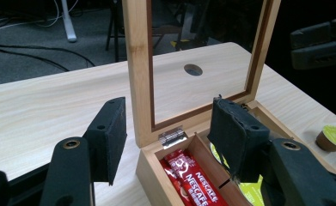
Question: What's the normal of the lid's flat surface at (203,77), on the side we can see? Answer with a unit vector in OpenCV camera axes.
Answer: (0.59, 0.33, -0.74)

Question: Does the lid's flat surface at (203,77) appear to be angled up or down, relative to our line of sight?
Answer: down

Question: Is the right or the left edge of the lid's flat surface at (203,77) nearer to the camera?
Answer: left

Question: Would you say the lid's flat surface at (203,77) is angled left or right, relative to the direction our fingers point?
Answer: right

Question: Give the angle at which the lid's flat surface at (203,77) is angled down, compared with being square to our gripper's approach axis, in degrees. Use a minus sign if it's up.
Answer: 5

